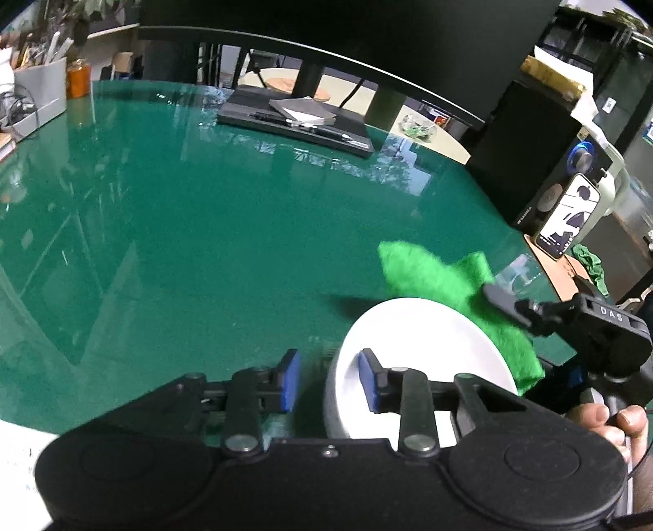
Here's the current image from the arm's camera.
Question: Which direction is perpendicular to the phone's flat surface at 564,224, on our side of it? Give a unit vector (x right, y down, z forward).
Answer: (-0.18, 0.48, -0.86)

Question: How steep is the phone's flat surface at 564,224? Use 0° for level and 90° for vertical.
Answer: 78°

